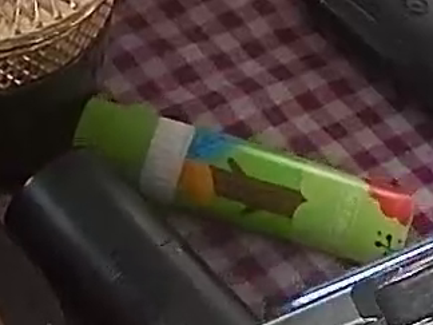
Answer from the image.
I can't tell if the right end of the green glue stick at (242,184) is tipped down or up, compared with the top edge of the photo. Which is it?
Down
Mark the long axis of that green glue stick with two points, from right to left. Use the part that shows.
(407,241) and (77,127)
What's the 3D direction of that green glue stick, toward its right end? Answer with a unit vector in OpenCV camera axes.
(0.95, 0.33, -0.02)
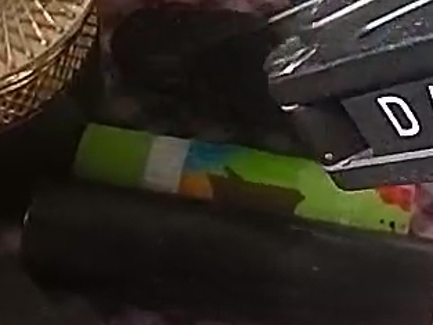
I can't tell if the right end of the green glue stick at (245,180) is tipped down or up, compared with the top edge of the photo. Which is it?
Down
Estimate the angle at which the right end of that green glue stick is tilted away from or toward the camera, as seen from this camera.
Toward by 7 degrees
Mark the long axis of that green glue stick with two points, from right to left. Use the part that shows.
(413,216) and (78,143)
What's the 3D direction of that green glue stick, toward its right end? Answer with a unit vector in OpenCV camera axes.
(0.97, 0.21, -0.15)
